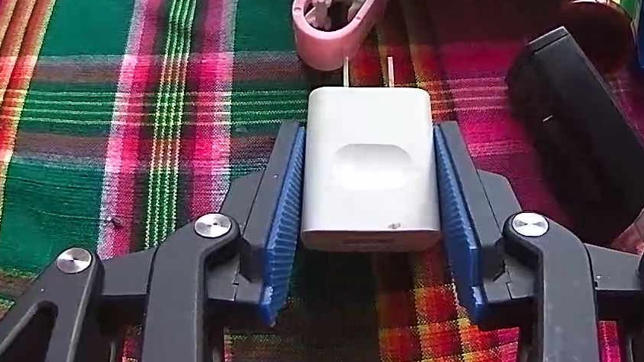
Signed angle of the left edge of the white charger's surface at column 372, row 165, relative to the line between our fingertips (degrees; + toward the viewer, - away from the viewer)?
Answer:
0
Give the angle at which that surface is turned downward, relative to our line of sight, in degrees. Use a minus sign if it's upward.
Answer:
-22
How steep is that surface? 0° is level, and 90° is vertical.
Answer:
4°
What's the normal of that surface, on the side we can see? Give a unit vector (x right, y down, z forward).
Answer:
x=-0.06, y=-0.35, z=-0.93
